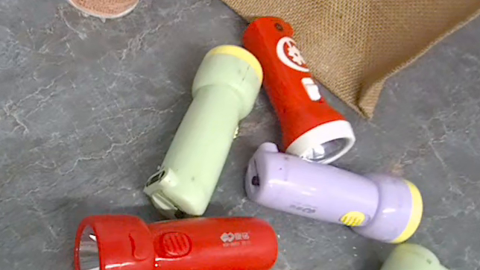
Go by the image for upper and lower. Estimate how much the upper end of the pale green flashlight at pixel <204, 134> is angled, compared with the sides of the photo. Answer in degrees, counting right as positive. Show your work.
Ends: upper <240, 46>; lower <169, 218>
Result: 22
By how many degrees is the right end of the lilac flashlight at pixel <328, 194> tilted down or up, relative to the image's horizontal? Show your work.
Ends: right <420, 217>; left <246, 173>
Result: down by 14 deg
